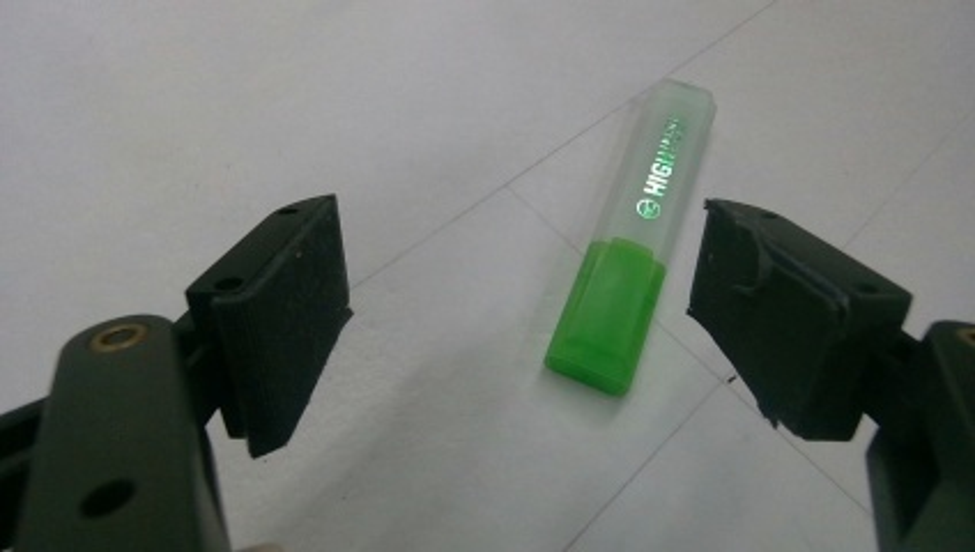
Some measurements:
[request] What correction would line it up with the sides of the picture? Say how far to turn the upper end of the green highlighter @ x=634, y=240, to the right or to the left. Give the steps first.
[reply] Ends: upper x=683, y=82; lower x=588, y=385
Result: Turn it 17° to the left.
